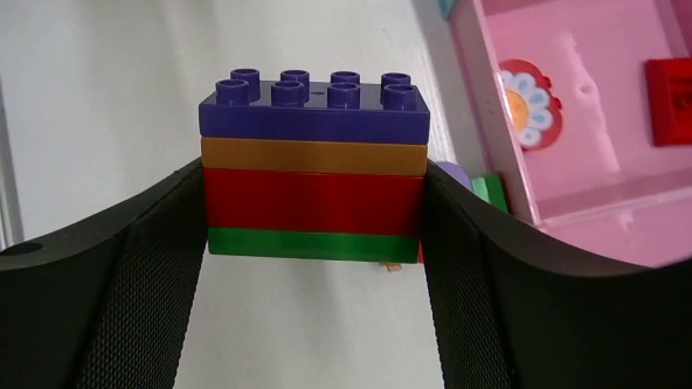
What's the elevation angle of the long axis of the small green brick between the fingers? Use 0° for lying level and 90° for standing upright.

3 deg

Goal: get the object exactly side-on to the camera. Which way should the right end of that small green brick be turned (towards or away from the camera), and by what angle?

turn it 3 deg away from the camera

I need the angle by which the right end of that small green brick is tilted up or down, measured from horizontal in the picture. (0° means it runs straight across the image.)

3 deg down

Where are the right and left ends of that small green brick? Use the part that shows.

x=417, y=251 and x=207, y=240

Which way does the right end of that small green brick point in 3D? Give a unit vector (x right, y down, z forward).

(1.00, 0.05, 0.01)

